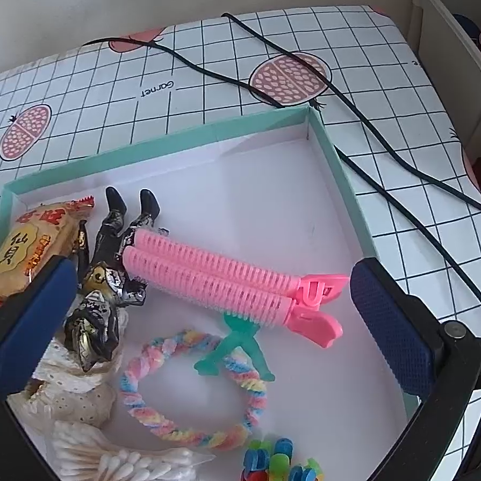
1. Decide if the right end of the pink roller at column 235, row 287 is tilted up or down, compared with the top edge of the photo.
Down.
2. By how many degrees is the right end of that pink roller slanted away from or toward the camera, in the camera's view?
9° toward.
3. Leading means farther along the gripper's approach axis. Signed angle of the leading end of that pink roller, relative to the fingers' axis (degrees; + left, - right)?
69
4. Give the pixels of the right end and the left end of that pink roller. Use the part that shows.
column 347, row 317 and column 125, row 248
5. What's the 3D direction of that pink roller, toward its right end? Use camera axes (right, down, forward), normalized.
(0.95, 0.28, -0.16)
